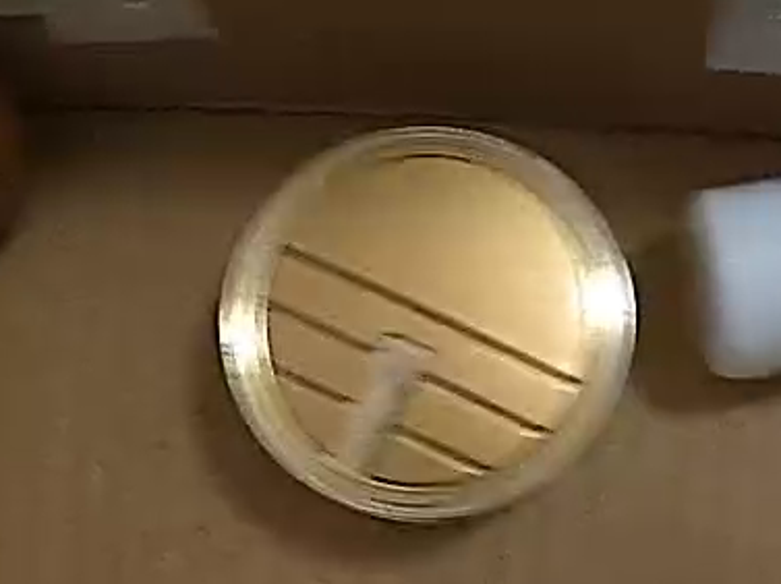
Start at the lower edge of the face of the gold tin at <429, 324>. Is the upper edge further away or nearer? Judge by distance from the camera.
further away

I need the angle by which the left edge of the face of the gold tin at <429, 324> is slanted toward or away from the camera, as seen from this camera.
4° away

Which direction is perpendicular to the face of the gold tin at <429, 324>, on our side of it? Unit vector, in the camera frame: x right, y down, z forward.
x=-0.10, y=-0.19, z=-0.98

